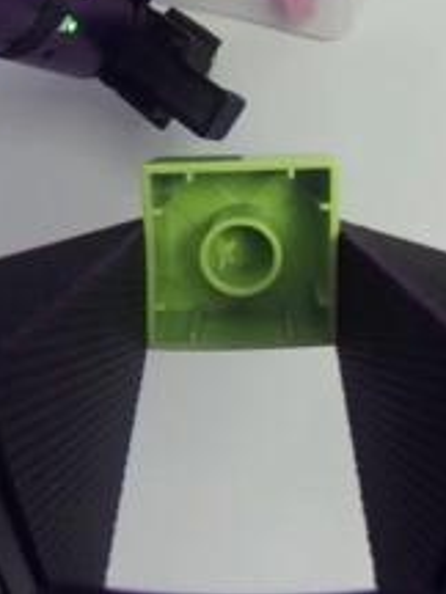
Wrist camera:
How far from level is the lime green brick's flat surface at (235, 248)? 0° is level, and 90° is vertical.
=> 30°
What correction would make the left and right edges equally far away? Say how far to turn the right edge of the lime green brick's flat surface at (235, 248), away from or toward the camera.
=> 0°
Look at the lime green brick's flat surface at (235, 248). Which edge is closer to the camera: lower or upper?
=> upper
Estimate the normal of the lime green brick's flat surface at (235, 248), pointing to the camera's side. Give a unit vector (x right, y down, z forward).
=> x=-0.02, y=0.23, z=-0.97
